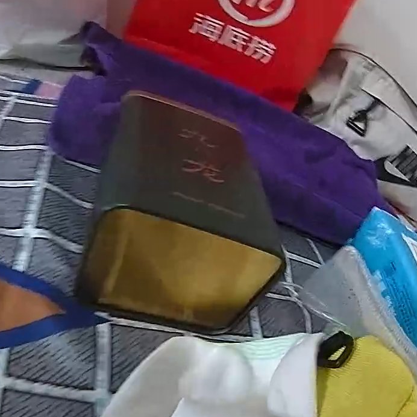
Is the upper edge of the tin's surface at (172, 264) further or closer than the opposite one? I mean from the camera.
closer

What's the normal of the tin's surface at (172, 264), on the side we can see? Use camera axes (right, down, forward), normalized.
[0.08, 0.62, -0.78]

